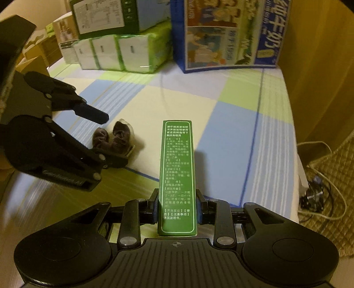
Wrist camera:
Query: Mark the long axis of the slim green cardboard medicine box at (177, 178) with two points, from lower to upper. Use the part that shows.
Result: (176, 236) and (178, 120)
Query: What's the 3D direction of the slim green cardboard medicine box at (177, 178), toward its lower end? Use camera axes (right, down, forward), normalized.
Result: [-0.02, 0.82, -0.57]
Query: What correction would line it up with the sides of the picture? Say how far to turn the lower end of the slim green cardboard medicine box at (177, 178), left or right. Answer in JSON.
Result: {"turn": "right", "degrees": 1}
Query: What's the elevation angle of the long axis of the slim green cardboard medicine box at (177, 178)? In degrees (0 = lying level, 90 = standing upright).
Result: 1°
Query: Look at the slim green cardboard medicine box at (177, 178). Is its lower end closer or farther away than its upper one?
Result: closer
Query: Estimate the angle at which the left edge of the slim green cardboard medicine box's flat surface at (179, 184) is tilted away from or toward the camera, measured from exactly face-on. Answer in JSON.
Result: {"direction": "toward", "degrees": 1}
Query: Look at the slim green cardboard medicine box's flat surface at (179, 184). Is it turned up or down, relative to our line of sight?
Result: up
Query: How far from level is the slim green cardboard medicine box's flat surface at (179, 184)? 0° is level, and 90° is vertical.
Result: 2°
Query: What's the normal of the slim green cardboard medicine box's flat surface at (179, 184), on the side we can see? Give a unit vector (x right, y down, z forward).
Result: [0.00, -0.57, -0.82]
